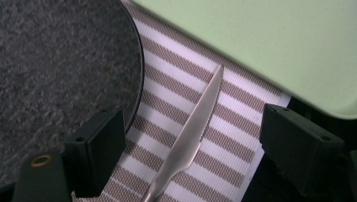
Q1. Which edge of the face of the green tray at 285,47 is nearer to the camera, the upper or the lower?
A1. the lower edge

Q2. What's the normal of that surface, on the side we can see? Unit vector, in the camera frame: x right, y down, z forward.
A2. x=0.01, y=-0.18, z=-0.98

